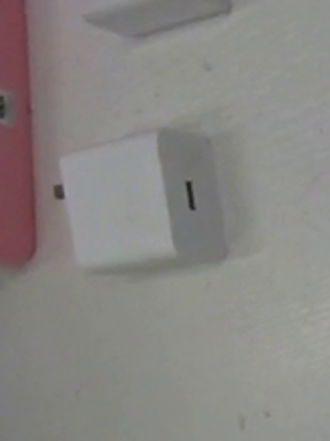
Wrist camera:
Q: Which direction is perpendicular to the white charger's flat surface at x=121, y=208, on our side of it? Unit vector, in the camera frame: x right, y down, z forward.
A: [-0.69, -0.03, -0.72]
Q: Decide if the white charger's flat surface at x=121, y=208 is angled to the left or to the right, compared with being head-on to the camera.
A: left
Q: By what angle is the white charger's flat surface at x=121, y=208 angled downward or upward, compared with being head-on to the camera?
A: up by 3 degrees
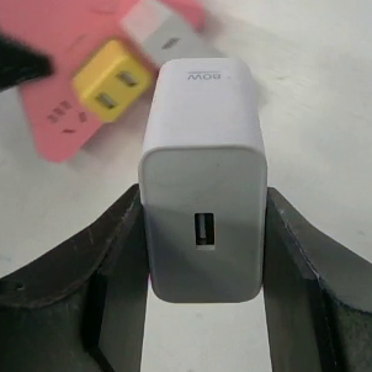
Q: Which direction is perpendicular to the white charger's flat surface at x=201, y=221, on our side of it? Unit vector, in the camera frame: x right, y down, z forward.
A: [-0.05, 0.51, -0.86]
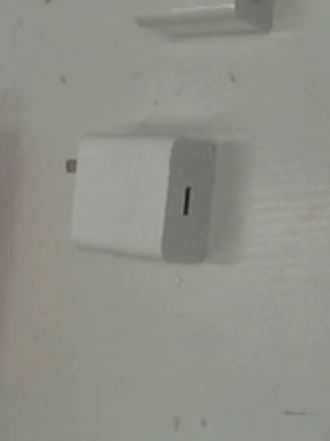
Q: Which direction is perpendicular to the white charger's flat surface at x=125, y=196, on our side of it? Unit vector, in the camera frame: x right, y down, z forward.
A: [-0.63, -0.06, -0.77]
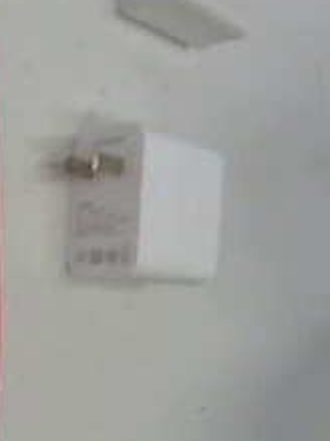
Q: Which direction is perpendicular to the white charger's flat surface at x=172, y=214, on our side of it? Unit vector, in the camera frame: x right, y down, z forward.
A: [0.84, -0.03, -0.54]
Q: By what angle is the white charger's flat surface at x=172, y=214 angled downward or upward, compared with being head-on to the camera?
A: up by 4 degrees
